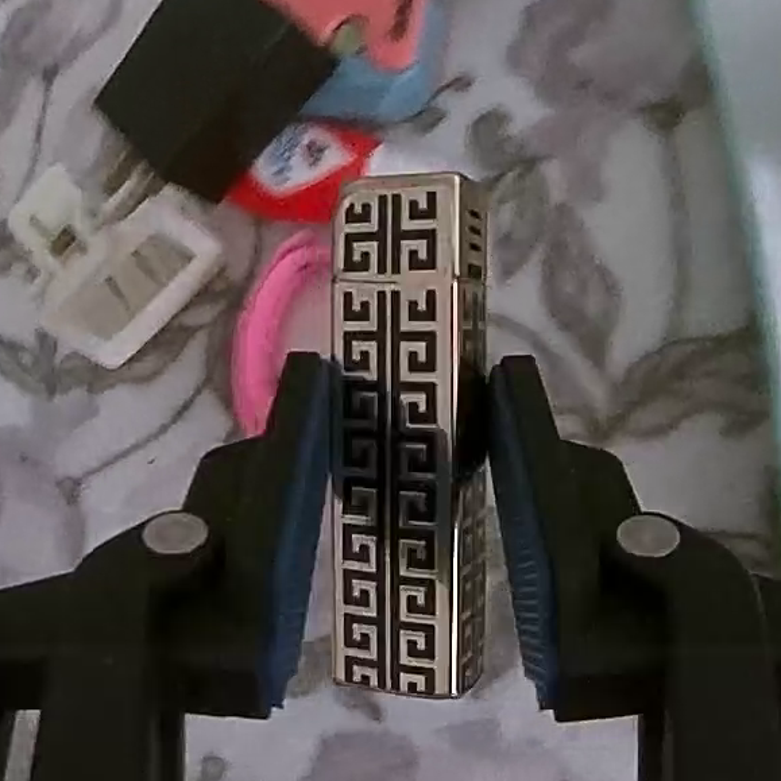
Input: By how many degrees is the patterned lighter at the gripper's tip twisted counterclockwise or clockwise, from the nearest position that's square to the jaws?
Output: 0 degrees
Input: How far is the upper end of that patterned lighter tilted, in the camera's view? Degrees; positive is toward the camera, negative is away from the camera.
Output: 7
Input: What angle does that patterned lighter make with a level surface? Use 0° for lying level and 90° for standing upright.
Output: 10 degrees
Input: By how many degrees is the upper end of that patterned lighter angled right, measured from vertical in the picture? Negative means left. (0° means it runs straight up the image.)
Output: 1
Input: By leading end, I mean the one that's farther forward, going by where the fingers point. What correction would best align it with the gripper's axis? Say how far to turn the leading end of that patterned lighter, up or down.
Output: turn it 63 degrees down
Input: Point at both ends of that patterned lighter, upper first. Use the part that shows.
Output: column 410, row 172 and column 405, row 696
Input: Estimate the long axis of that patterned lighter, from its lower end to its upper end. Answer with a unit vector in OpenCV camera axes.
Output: x=0.01, y=-1.00, z=-0.06
